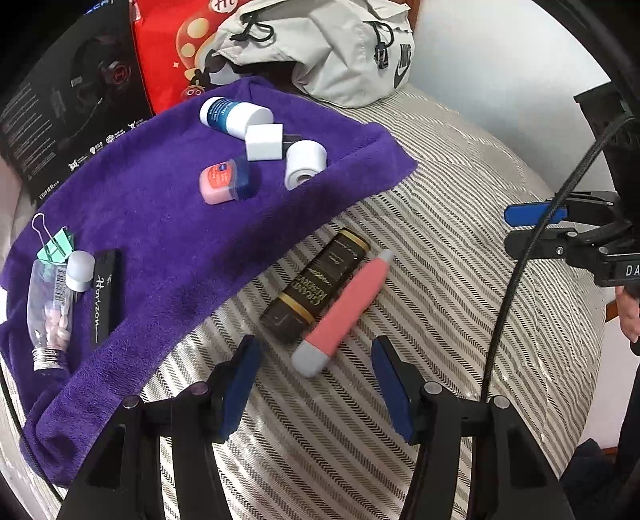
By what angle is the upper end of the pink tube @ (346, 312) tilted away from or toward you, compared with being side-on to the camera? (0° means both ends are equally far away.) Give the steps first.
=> Ends: upper (389, 249); lower (299, 373)
Axis, lower to upper (right, down, forward): [0.59, -0.66, 0.47]
Result: 24° away from me
